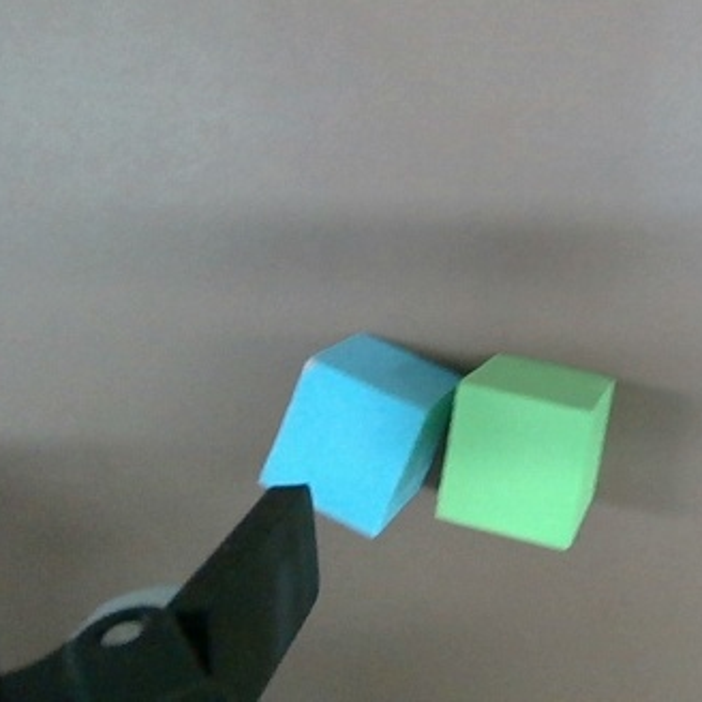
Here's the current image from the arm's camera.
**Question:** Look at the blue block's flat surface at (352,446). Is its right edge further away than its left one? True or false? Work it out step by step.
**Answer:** Normal (right, down, forward): (-0.42, 0.18, -0.89)
Result: false

